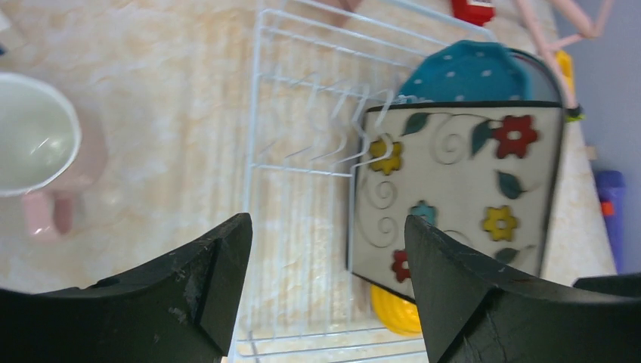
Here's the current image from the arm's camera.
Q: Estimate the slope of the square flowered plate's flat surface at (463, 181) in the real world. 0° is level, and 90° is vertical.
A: 69 degrees.
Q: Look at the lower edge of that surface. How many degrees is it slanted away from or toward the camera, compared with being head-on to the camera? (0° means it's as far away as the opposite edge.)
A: Toward by 4 degrees.
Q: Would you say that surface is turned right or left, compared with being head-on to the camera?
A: Left.
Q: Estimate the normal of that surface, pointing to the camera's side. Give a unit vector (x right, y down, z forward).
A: [-0.74, -0.07, -0.67]
